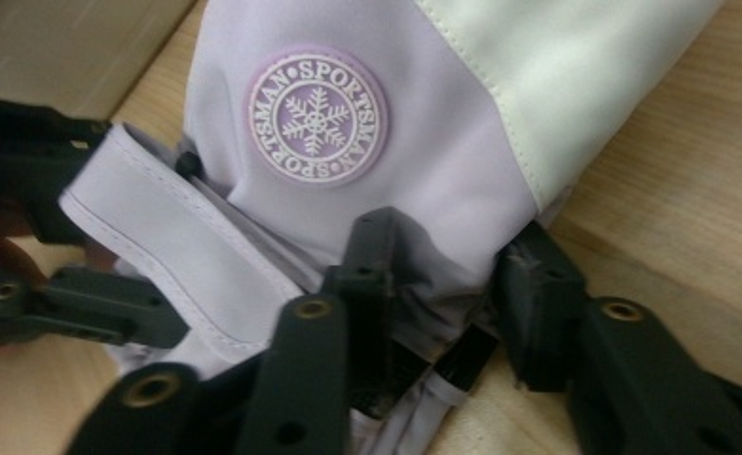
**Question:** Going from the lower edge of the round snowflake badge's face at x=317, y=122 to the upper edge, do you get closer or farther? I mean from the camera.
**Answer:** Closer

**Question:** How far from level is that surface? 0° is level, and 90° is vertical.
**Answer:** 41°

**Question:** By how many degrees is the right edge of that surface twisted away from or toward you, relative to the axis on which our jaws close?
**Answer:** Toward me by 11°

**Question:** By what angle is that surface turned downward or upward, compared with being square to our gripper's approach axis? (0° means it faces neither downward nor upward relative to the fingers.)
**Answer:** Downward by 4°

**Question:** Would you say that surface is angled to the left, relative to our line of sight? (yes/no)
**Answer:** Yes

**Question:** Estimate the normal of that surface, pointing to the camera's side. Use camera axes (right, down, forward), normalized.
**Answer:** [-0.26, 0.37, -0.89]

